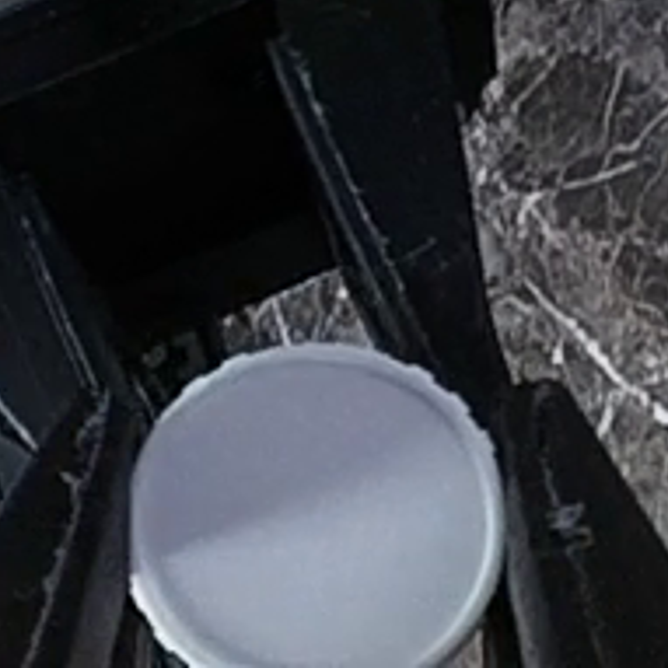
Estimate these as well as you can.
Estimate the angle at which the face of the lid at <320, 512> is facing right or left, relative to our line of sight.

9 deg left.

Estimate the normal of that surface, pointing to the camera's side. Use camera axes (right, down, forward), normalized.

[-0.14, -0.24, -0.96]

